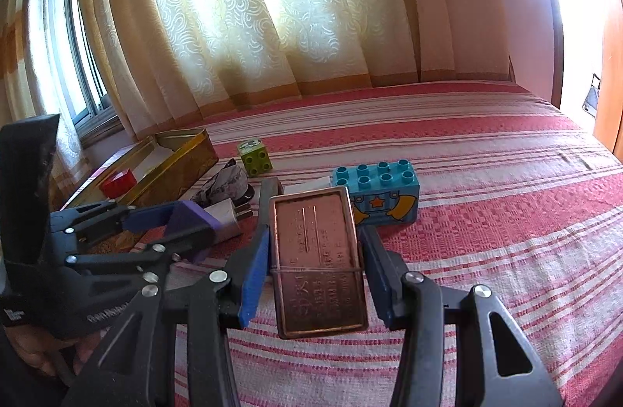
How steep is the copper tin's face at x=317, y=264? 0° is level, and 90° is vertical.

21 degrees

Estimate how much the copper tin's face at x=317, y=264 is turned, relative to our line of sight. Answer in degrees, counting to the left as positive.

8

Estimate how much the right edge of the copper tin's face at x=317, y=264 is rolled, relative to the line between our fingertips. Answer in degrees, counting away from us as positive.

-8

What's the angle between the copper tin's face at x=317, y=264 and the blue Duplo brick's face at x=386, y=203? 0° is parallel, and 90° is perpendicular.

66 degrees

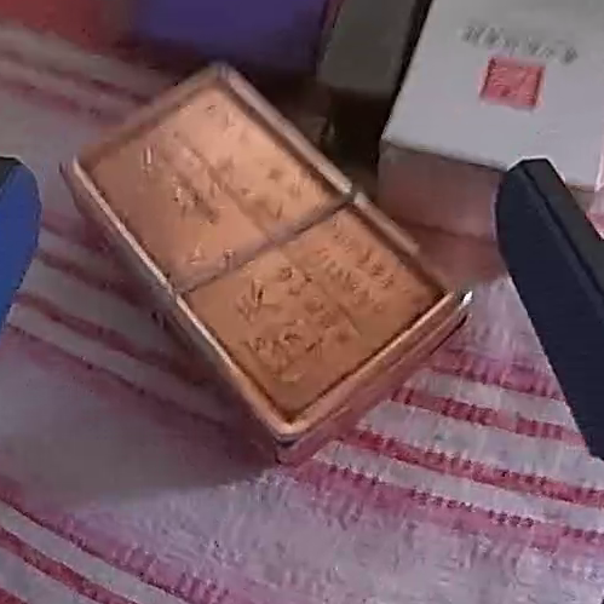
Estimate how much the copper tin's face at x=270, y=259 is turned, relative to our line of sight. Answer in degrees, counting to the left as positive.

5

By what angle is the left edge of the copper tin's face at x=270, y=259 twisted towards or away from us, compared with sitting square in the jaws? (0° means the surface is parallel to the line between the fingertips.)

5 degrees away from us

